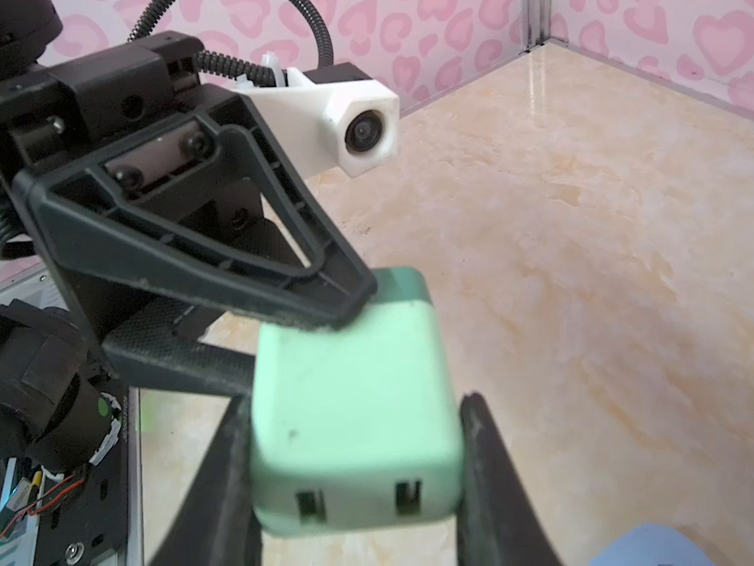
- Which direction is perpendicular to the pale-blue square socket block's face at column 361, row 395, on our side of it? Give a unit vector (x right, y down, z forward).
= (-0.03, -0.66, -0.75)
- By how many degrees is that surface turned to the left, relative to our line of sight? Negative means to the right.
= 3
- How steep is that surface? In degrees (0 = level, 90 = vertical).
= 11°
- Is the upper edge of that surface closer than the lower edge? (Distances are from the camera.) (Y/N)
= N
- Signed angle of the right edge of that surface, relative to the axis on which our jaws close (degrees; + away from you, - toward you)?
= -4
